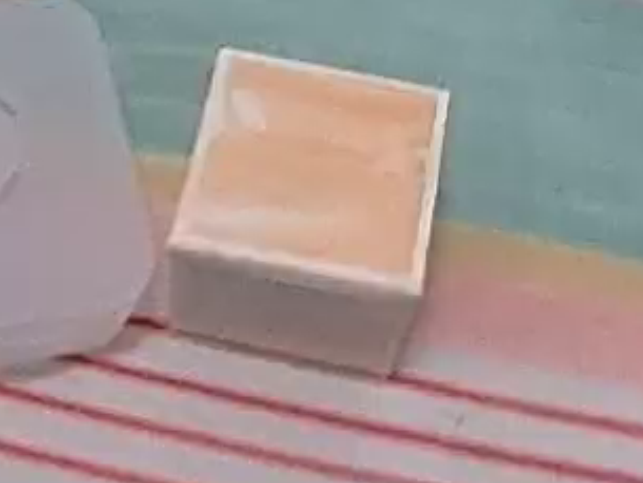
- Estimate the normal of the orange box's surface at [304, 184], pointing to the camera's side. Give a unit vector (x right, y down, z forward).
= (0.09, -0.45, -0.89)
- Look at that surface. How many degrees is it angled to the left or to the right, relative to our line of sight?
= 5 deg to the right
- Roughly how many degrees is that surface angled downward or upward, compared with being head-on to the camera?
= 29 deg upward
